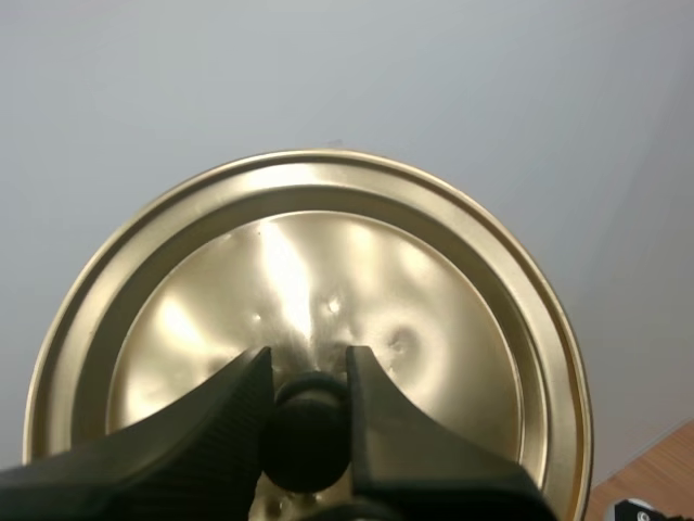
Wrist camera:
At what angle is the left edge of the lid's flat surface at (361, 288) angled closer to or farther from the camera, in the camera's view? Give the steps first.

Normal (right, down, forward): x=-0.07, y=-0.04, z=-1.00
Result: 2° farther from the camera

